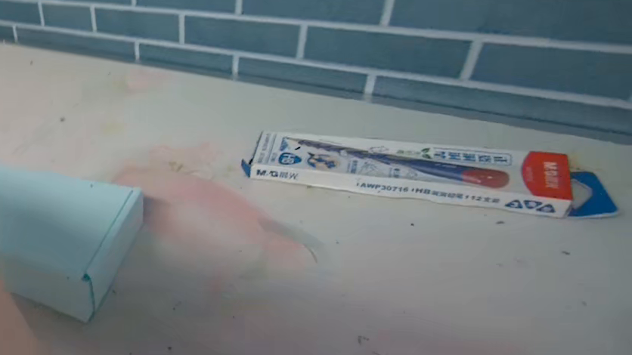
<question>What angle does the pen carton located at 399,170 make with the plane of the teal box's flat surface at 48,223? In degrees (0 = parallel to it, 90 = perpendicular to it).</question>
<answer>1 deg</answer>
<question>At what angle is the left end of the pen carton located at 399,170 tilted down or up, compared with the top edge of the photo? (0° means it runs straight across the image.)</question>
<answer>up by 7 deg</answer>
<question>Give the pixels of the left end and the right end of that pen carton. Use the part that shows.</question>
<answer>244,151 and 619,197</answer>
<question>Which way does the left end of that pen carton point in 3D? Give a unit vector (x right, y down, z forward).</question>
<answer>x=-0.98, y=-0.18, z=0.06</answer>
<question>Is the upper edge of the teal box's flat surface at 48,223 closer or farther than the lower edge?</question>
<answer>farther</answer>
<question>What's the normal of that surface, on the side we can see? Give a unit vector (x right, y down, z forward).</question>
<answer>x=0.11, y=-0.76, z=-0.64</answer>
